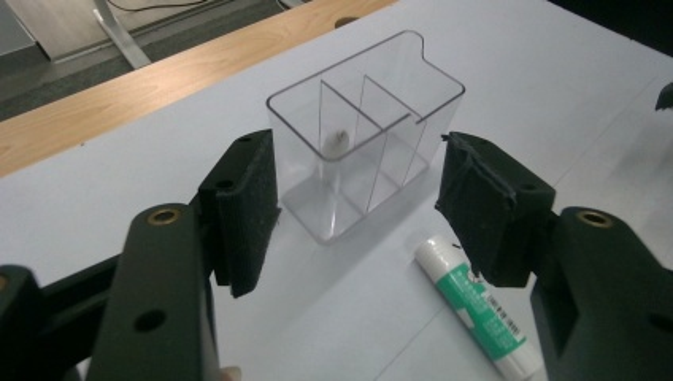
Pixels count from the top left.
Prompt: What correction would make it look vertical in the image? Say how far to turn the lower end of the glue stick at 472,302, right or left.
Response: turn it left by 37 degrees

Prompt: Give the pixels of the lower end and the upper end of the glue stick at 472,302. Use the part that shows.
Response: 528,377 and 426,240

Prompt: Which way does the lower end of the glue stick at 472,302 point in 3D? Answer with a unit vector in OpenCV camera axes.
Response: [0.49, 0.74, -0.46]

